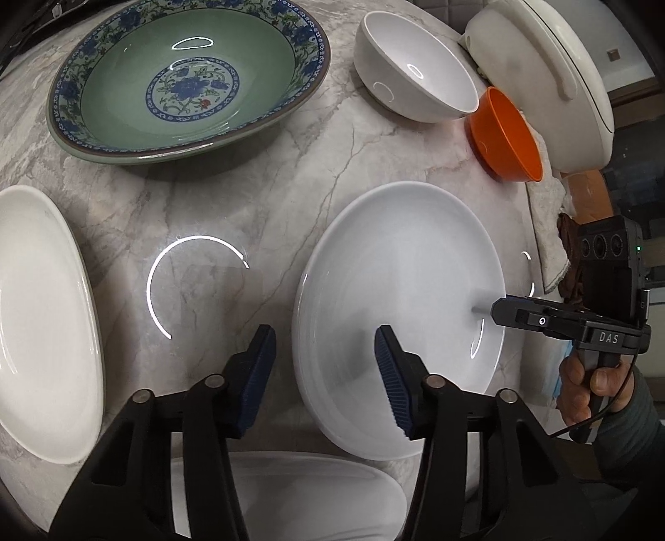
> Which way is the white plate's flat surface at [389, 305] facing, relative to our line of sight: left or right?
Right
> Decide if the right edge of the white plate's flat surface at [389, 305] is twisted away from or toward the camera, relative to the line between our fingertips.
Away from the camera
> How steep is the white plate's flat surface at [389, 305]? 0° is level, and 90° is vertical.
2 degrees
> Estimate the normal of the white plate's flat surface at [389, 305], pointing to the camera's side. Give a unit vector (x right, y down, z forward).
x=0.36, y=-0.08, z=-0.93
